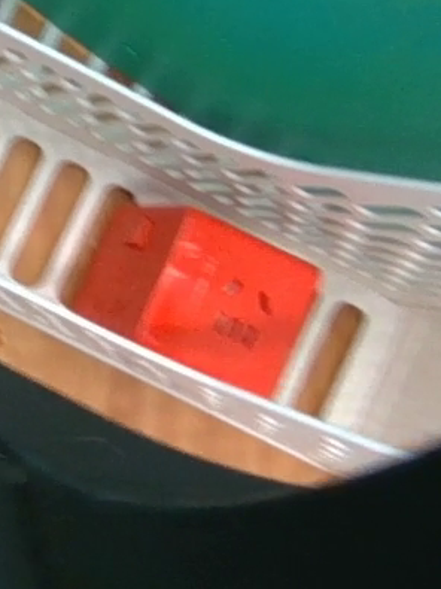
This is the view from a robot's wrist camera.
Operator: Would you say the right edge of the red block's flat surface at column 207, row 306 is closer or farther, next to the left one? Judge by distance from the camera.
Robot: Farther
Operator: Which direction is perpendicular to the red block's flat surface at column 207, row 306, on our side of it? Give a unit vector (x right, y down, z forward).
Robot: (0.55, 0.06, -0.83)
